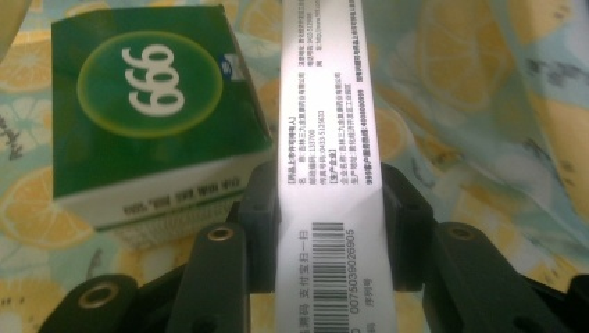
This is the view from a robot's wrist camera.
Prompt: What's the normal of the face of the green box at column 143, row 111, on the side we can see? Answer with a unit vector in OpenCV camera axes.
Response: (0.14, -0.41, -0.90)

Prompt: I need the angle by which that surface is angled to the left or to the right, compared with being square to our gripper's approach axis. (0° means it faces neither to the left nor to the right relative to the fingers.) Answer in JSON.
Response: {"direction": "right", "degrees": 11}

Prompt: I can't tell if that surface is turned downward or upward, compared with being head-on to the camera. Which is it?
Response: Up.

